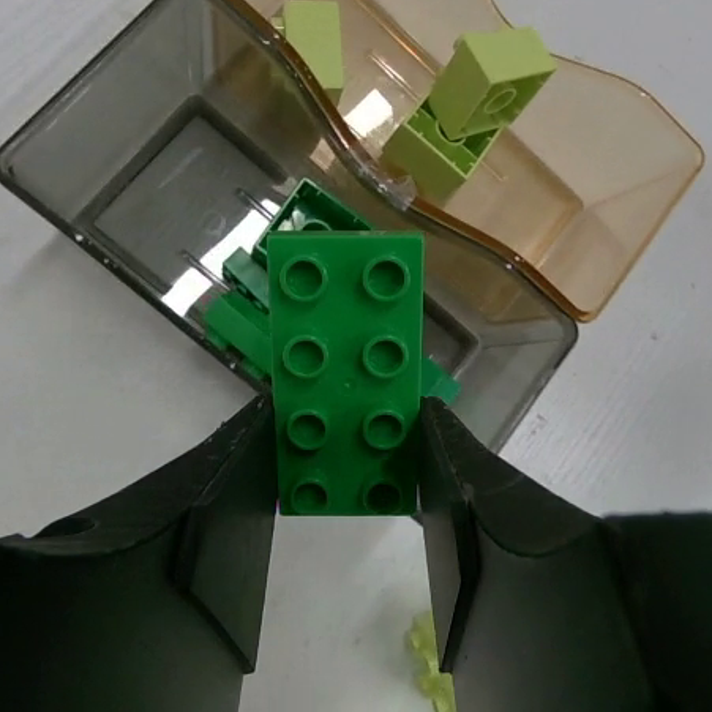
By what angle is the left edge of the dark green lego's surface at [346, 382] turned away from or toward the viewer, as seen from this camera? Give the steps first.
Normal (right, down, forward): [0.01, 0.25, -0.97]
Result: 0 degrees
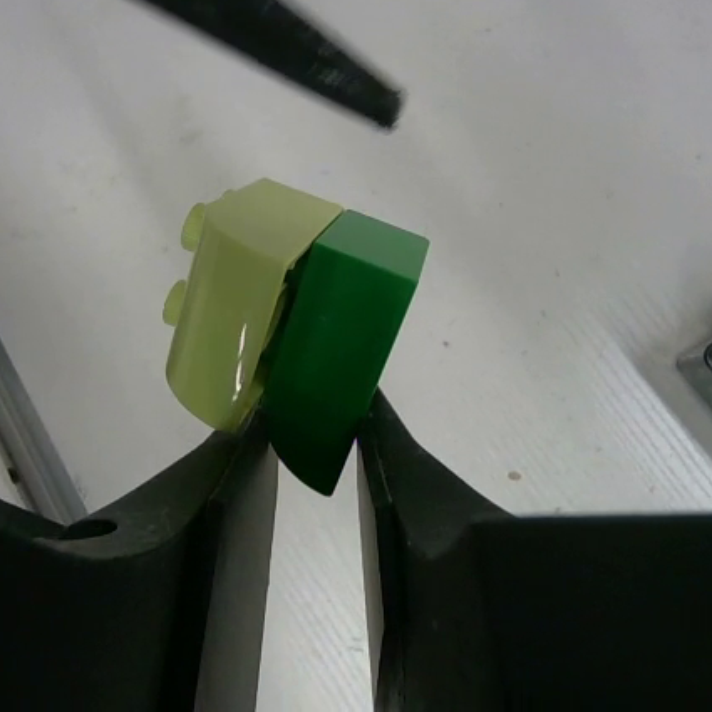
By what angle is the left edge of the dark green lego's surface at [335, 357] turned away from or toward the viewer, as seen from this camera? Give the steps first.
Normal (right, down, forward): [0.11, 0.44, -0.89]
Result: 6 degrees toward the viewer
